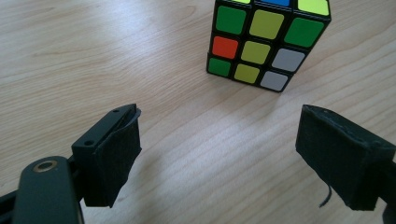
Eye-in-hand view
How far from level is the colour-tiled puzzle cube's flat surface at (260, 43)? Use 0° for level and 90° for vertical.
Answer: 86 deg.
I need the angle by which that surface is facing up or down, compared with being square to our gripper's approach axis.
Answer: 37 deg down.
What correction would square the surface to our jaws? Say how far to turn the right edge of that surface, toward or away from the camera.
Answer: Turn it 16 deg away from the camera.
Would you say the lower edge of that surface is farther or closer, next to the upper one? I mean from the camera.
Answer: Farther.
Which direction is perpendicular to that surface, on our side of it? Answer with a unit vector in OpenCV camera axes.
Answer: (-0.28, 0.78, -0.56)
